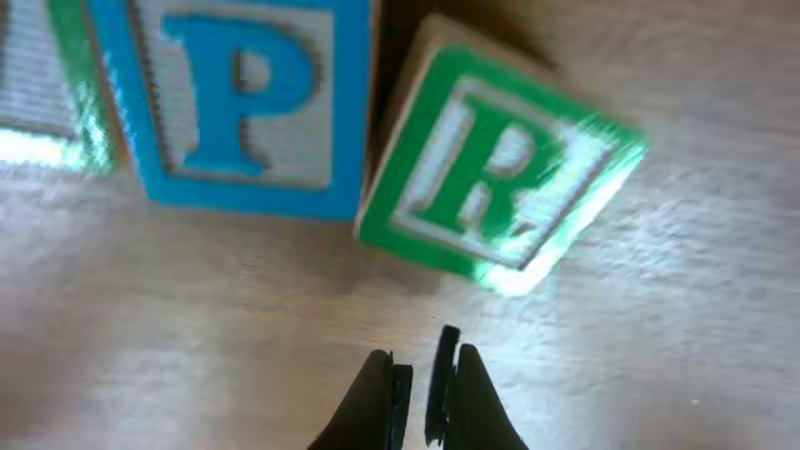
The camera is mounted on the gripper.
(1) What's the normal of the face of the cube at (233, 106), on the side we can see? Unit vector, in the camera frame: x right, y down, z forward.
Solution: [-0.01, 0.55, -0.83]
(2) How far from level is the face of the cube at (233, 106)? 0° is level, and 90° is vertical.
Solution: 1 deg
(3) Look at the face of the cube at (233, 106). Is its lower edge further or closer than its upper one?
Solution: further
